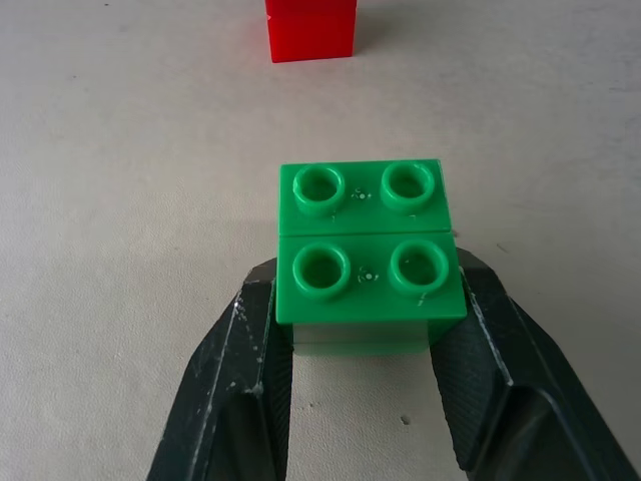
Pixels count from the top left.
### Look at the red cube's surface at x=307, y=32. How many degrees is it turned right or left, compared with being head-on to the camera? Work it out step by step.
Normal (right, down, forward): x=0.13, y=0.56, z=-0.82
Result: right by 6°

